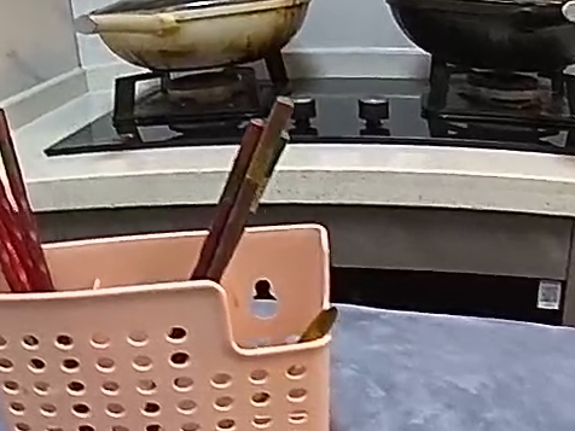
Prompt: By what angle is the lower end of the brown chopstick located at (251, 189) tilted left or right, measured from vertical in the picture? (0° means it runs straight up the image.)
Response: 23 degrees left

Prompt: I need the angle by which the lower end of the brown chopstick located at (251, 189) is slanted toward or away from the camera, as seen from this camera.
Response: 26 degrees away

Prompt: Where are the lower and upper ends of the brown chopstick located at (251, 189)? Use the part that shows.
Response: (213, 280) and (290, 99)

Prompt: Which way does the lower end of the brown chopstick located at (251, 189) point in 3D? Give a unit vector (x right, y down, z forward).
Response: (-0.38, 0.82, 0.44)

